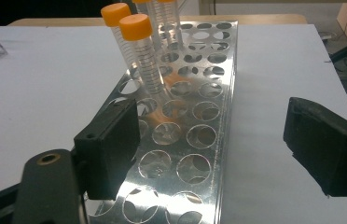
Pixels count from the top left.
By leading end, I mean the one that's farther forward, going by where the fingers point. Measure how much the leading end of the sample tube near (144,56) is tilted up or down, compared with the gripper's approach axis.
down by 61°
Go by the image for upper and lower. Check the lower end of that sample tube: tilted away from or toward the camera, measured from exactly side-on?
away from the camera
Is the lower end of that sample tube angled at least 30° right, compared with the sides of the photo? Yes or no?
no
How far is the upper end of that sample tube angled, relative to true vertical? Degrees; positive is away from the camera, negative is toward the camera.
1
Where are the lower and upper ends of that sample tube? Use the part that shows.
(157,93) and (131,15)
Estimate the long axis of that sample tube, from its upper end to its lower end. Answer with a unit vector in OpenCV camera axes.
[0.19, 0.68, 0.70]
